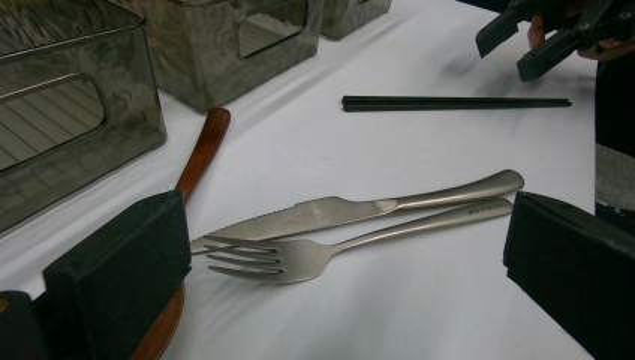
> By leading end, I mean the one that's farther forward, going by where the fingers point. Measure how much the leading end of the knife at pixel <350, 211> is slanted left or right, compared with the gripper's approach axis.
73 degrees right
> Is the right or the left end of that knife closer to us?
Left
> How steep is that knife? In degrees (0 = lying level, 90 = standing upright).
1 degree
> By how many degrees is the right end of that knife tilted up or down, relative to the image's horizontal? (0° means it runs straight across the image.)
9 degrees up
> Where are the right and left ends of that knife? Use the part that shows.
<524, 184> and <190, 237>
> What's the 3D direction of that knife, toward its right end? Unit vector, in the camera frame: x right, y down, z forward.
x=0.96, y=-0.12, z=0.26
